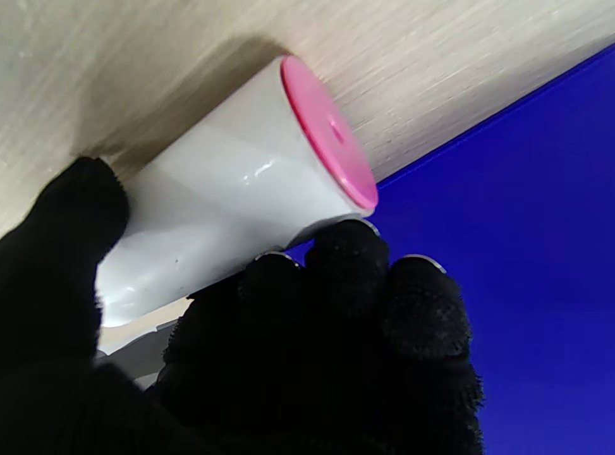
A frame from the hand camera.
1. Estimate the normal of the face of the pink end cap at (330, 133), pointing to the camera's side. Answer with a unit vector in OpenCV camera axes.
[0.85, -0.35, -0.39]
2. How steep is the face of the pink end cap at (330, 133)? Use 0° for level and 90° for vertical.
87 deg
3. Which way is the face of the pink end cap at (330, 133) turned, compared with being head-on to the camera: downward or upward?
upward
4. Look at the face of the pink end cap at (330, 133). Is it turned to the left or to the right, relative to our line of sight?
to the right
